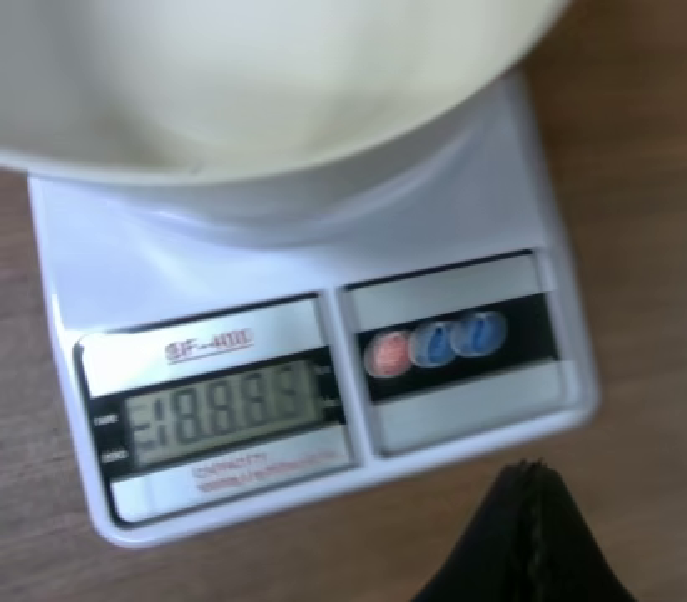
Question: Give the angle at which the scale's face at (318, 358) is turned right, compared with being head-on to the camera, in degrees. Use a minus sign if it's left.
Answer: -7

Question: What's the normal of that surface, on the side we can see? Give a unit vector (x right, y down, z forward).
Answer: (-0.09, -0.08, -0.99)

